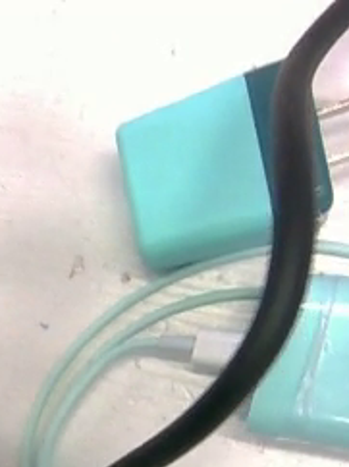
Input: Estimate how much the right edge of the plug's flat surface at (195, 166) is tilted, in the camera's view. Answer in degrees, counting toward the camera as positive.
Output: 7
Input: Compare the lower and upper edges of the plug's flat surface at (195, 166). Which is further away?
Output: upper
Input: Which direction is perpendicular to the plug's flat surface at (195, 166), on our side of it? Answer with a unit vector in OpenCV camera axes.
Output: (-0.14, -0.22, -0.97)
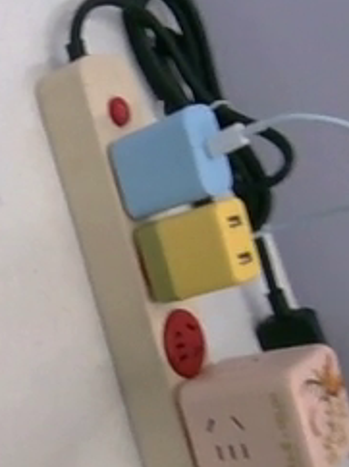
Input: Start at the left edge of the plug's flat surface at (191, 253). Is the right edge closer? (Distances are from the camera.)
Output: yes
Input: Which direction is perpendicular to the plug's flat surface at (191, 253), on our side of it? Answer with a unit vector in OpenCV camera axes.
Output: (-0.47, 0.15, -0.87)
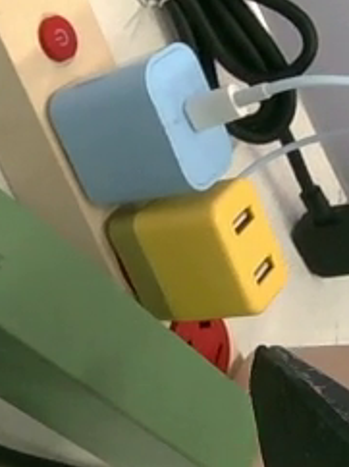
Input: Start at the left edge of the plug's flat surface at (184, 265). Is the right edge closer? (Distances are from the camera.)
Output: yes
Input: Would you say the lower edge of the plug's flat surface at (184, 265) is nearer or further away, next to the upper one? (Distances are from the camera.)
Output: further away
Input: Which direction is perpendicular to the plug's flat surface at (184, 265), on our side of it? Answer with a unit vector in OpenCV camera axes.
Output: (-0.50, 0.49, -0.71)
